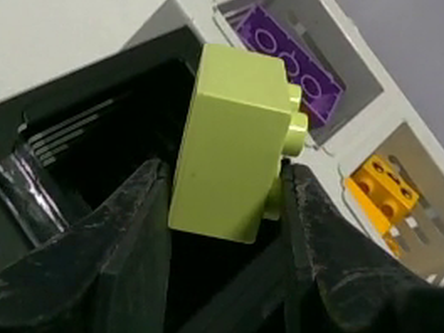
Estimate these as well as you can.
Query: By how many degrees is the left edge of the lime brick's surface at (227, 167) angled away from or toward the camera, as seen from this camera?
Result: 0°
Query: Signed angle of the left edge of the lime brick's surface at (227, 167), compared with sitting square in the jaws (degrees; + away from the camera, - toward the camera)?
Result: -2
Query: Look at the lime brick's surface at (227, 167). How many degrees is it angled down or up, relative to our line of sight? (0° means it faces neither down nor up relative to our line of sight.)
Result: down by 29°
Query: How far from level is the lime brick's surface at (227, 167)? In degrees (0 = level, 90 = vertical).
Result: 66°
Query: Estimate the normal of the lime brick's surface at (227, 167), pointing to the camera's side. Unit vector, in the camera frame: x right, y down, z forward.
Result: (-0.01, 0.49, -0.87)
